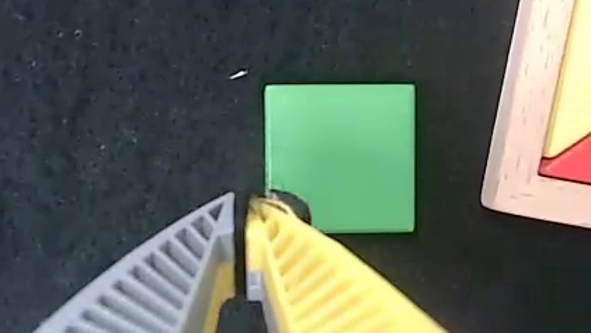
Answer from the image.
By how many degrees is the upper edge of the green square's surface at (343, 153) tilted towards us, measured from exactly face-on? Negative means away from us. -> 5
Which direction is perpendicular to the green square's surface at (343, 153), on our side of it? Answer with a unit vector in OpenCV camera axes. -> (0.04, 0.10, -0.99)
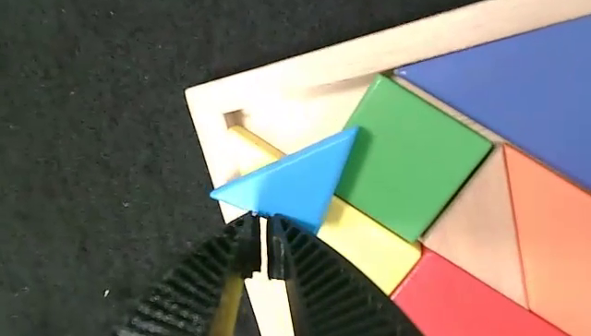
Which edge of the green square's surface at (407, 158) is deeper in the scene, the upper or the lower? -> Lower
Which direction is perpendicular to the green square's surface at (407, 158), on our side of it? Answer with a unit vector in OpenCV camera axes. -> (-0.23, 0.31, -0.92)
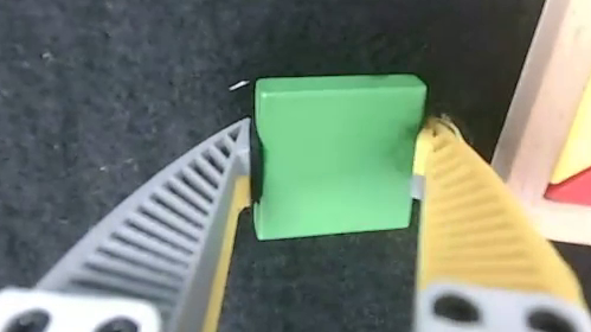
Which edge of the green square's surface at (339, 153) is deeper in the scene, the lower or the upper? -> Lower
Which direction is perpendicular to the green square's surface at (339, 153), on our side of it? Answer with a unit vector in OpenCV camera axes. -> (0.07, 0.55, -0.83)
